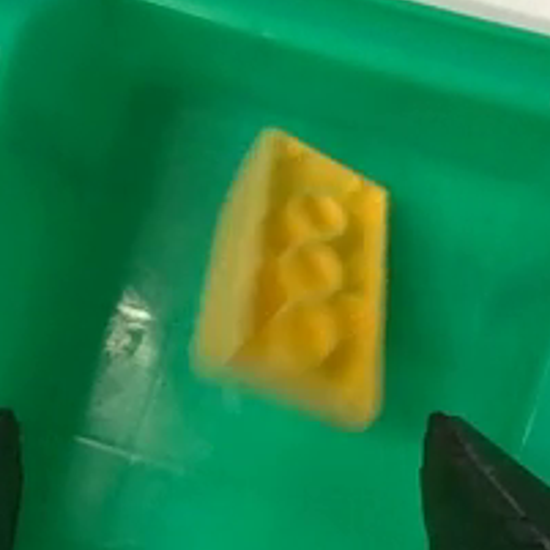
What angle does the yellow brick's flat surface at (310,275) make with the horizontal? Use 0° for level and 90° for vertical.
23°

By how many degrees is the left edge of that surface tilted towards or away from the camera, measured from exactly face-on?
22° towards

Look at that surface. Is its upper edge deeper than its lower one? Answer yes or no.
yes

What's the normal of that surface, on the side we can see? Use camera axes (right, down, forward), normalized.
x=0.32, y=-0.28, z=-0.90

